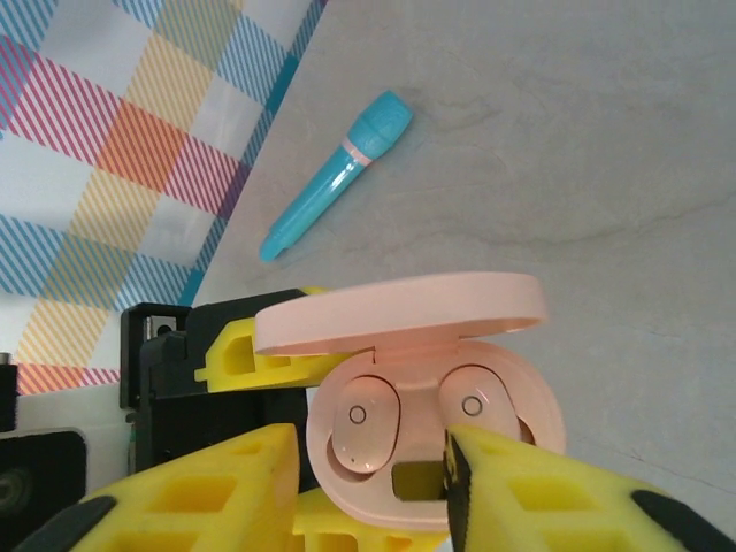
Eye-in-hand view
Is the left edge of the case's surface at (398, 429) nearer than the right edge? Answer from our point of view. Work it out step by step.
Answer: Normal (right, down, forward): (-0.31, -0.18, -0.93)
Result: No
